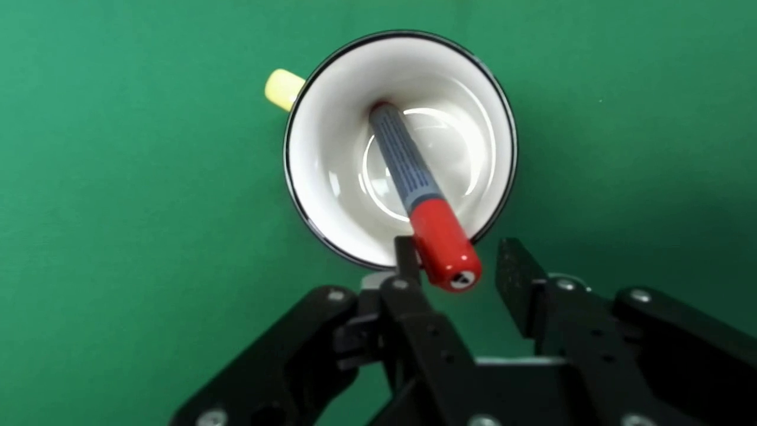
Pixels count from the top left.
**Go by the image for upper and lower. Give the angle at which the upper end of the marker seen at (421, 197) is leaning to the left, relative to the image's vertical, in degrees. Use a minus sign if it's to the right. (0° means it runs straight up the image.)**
26

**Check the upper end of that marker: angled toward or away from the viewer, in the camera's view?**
Away

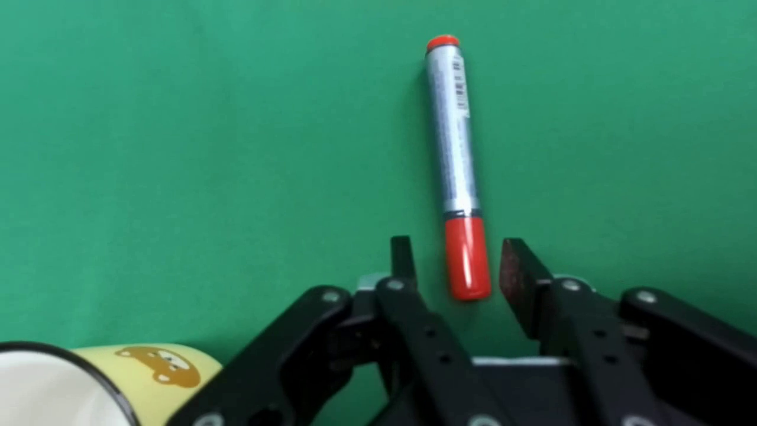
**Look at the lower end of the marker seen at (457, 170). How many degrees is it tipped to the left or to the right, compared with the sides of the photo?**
6 degrees right

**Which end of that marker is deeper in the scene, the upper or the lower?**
Upper

